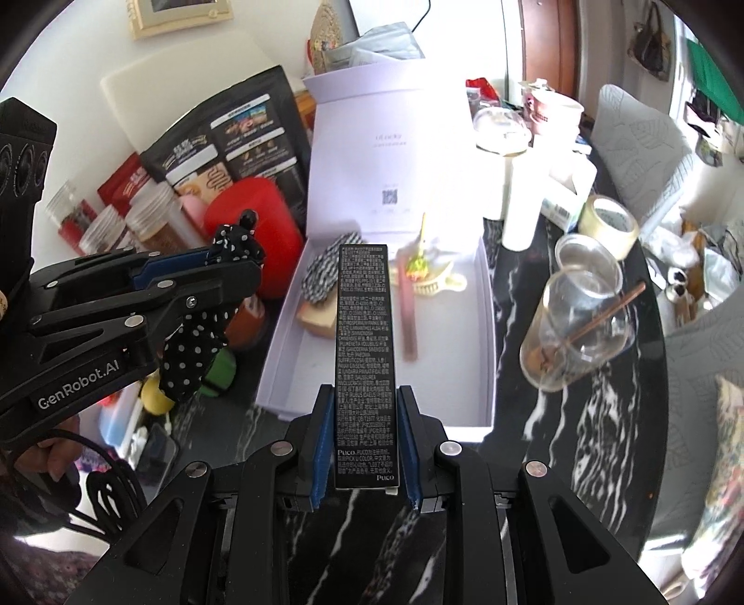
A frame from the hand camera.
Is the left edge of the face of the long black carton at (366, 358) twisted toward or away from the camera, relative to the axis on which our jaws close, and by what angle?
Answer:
toward the camera by 2°
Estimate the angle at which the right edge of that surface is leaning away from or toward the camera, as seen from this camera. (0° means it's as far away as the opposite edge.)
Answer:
away from the camera by 2°
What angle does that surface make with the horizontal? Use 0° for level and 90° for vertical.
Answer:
15°
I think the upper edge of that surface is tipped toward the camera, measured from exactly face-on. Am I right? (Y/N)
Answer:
N
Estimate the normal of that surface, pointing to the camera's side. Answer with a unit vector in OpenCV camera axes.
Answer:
x=0.05, y=-0.48, z=-0.88
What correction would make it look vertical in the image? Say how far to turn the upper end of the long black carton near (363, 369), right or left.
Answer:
0°
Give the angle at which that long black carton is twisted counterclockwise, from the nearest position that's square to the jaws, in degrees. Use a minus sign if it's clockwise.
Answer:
1
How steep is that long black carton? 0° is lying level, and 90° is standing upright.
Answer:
5°
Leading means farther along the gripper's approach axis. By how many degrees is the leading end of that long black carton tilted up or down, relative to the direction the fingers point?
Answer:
up by 50°
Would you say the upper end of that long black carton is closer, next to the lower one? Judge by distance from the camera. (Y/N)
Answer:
N
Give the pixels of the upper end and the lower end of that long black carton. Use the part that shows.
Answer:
(363, 244) and (364, 493)
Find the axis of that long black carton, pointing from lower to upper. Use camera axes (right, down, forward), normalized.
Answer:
x=-0.02, y=-0.88, z=0.47
